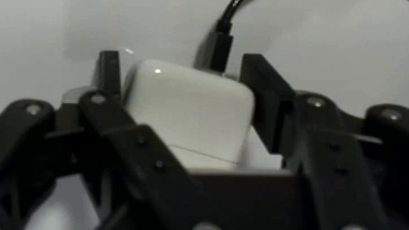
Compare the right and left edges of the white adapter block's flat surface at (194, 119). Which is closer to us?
left
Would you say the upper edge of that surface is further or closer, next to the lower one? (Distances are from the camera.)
closer
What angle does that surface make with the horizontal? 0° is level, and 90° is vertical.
9°
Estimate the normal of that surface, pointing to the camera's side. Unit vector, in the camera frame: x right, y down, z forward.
[0.31, 0.16, -0.94]
